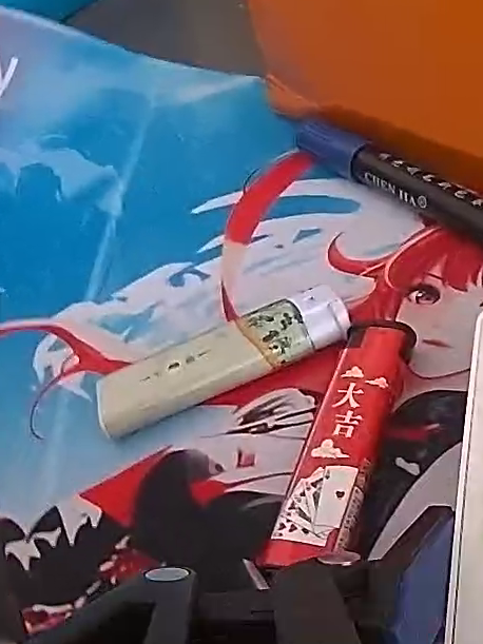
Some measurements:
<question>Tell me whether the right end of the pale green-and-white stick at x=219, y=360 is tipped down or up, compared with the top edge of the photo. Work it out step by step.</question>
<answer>Ends: right x=345, y=305; left x=95, y=417
Result: Up.</answer>
